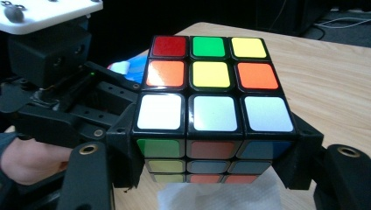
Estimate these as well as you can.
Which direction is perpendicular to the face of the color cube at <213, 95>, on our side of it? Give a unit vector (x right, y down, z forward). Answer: [0.03, -0.54, -0.84]
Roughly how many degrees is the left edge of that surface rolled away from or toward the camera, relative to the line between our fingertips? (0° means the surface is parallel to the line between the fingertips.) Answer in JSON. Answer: {"direction": "toward", "degrees": 1}
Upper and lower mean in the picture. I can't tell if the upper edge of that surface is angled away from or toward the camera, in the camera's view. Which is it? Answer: Away
